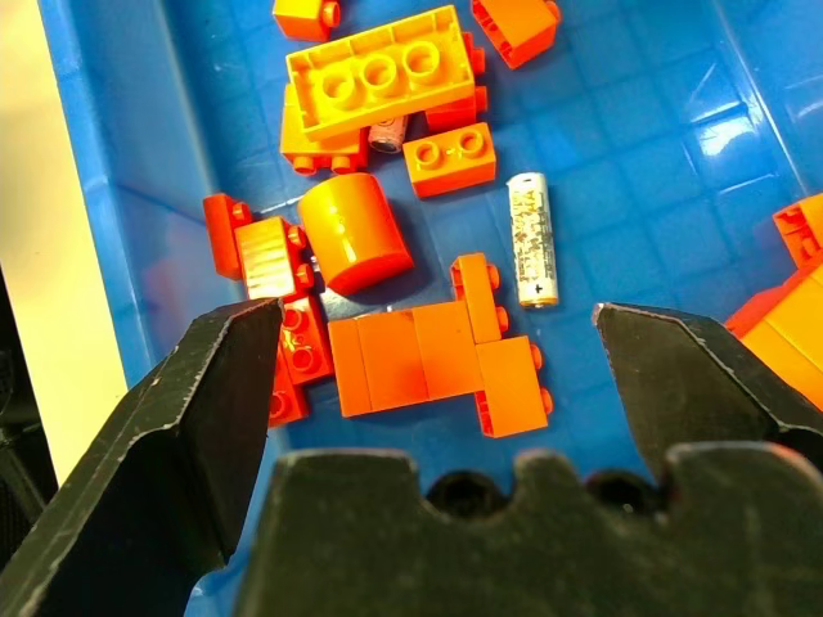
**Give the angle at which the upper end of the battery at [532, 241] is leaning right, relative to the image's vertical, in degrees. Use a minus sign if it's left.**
-5

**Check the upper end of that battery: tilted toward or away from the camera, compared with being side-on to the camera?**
away

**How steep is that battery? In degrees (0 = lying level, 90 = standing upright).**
2°

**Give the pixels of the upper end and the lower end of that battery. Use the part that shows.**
[526, 173] and [538, 307]

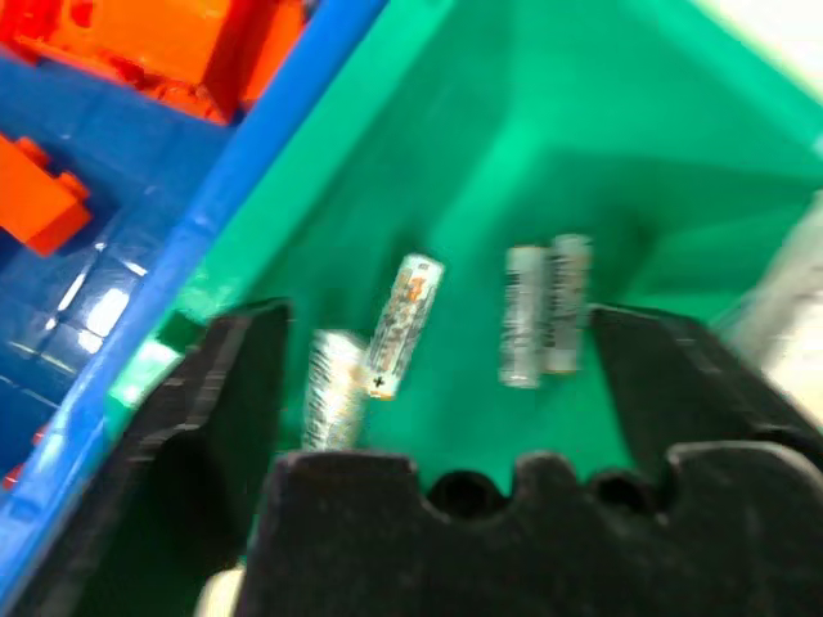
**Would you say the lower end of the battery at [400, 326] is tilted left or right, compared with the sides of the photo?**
left

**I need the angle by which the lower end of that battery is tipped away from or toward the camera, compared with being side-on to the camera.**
toward by 2°

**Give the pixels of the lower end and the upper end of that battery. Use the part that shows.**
[374, 397] and [426, 256]

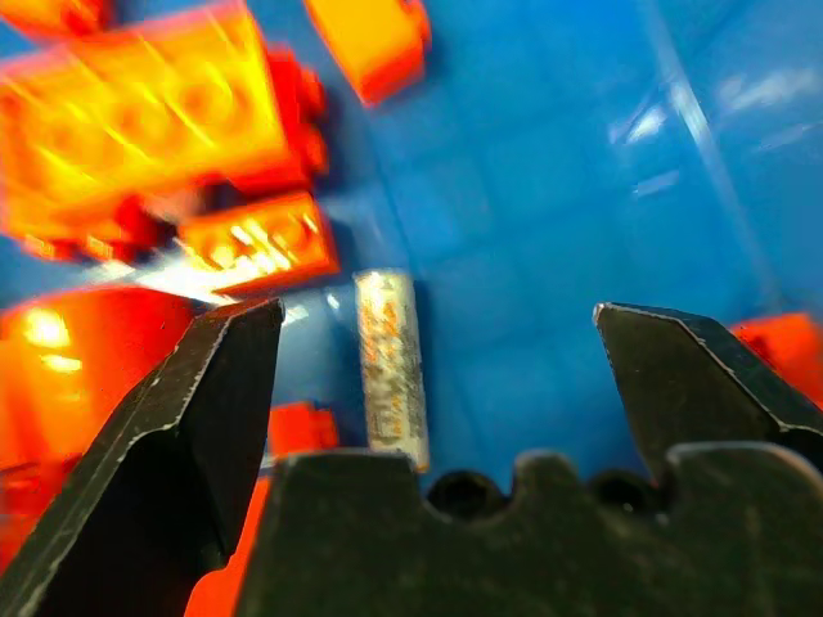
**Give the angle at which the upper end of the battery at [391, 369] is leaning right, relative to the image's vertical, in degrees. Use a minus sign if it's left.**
-6

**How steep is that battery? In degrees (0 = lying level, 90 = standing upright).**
4°

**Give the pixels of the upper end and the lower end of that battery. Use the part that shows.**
[381, 269] and [402, 473]

